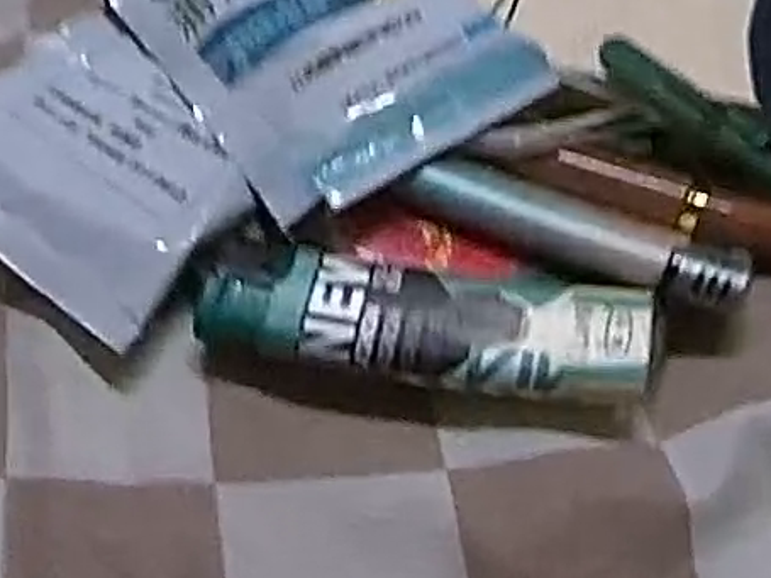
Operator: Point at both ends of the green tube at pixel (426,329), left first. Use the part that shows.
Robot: (203,278) and (653,361)
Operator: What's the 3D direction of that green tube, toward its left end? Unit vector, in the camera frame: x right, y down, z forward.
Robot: x=-0.97, y=-0.22, z=0.06
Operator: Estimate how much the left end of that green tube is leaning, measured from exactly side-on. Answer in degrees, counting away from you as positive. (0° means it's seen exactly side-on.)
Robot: 1
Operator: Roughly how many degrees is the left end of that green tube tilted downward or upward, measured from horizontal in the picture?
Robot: upward by 10°
